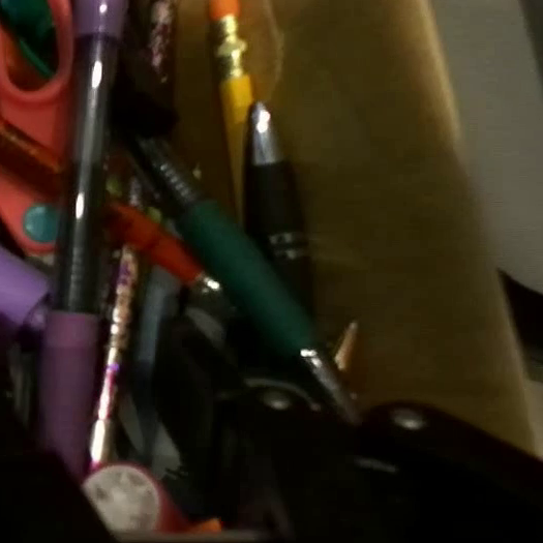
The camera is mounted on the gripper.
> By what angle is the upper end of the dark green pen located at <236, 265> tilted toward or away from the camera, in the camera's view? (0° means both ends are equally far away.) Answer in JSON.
{"direction": "away", "degrees": 13}
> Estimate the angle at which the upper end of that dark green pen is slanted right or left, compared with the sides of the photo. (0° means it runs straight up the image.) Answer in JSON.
{"direction": "left", "degrees": 39}
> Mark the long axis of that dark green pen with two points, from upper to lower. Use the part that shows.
<123, 126> and <361, 417>
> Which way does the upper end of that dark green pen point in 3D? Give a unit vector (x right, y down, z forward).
[-0.60, -0.78, 0.18]
